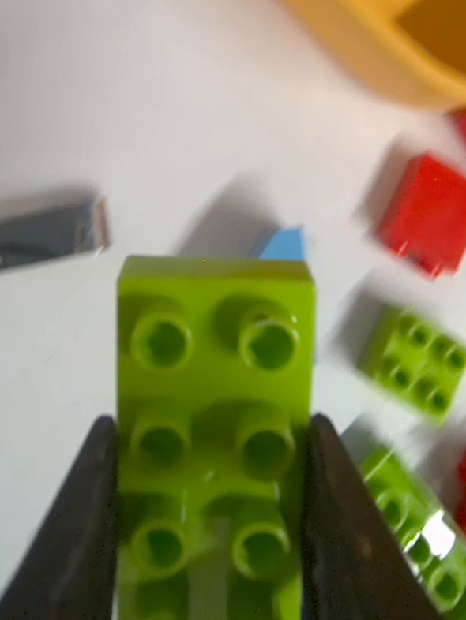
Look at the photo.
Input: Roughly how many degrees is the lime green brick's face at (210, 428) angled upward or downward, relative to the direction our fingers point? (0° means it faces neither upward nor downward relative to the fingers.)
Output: upward by 25 degrees
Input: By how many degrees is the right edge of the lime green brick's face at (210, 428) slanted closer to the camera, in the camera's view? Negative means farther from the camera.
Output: 3
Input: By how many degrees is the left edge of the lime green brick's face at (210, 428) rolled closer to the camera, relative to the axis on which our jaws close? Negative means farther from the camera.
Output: -4
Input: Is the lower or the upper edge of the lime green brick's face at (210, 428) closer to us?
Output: the upper edge
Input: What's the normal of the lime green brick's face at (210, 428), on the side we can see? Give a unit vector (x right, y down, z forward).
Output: [-0.01, 0.32, -0.95]
